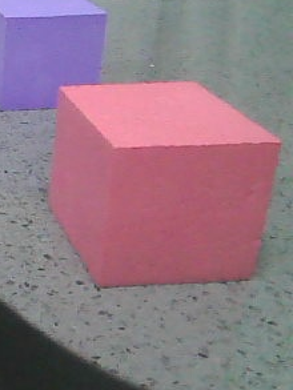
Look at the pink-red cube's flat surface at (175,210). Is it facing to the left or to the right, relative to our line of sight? right
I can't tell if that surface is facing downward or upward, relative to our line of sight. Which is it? down
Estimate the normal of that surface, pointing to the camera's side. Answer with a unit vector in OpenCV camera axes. x=0.37, y=0.49, z=-0.79
